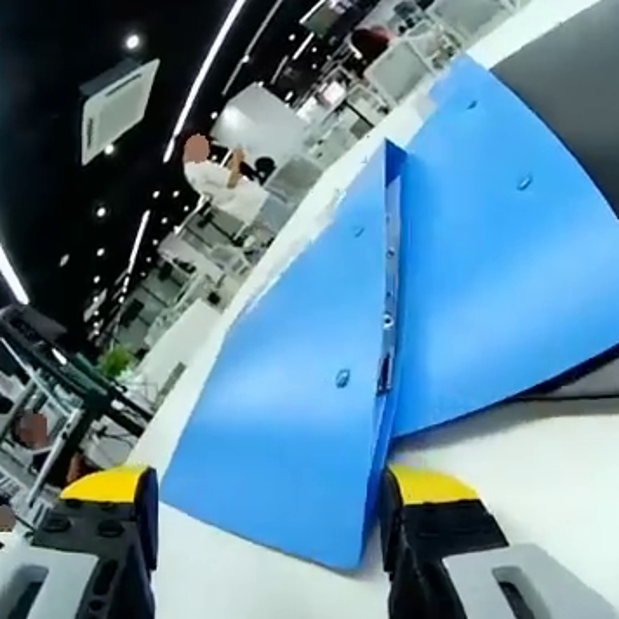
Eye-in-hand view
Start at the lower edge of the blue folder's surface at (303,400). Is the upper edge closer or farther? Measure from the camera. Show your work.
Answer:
Normal (right, down, forward): [-0.84, -0.39, -0.37]
Result: Farther
